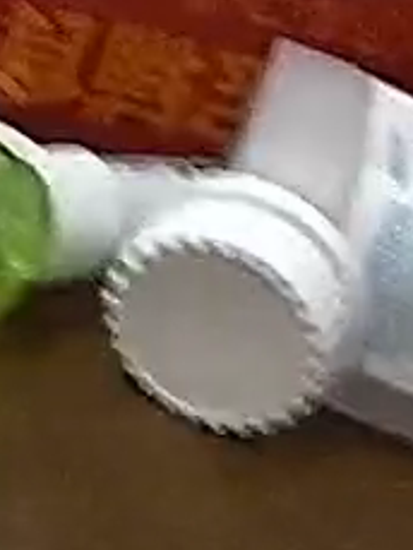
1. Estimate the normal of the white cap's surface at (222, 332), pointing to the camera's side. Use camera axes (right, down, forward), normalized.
(-0.29, 0.49, -0.82)
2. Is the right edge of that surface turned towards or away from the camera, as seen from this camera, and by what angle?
towards the camera by 20°
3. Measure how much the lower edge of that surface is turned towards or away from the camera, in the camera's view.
away from the camera by 33°
